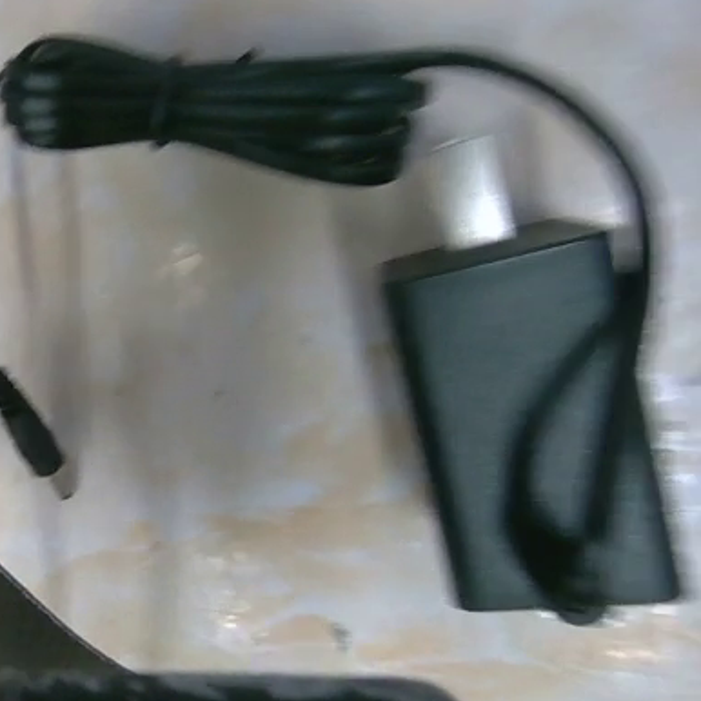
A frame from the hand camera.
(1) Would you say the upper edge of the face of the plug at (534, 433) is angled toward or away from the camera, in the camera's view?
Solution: Toward the camera
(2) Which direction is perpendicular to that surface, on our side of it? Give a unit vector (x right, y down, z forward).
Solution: (-0.02, 0.16, -0.99)
